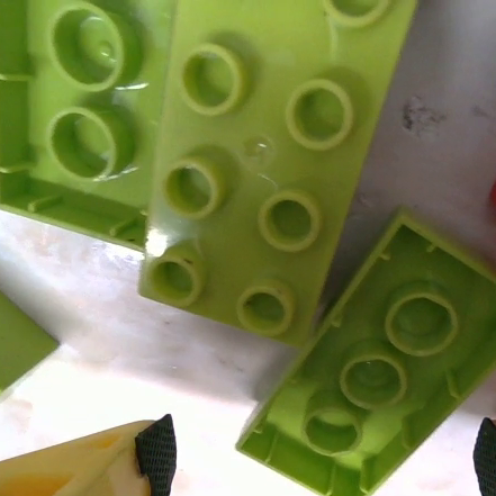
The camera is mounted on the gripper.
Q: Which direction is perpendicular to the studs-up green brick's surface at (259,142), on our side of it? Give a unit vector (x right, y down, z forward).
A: (-0.25, 0.37, -0.90)
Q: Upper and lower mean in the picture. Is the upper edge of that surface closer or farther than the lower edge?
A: closer
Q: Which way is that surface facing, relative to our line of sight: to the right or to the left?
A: left
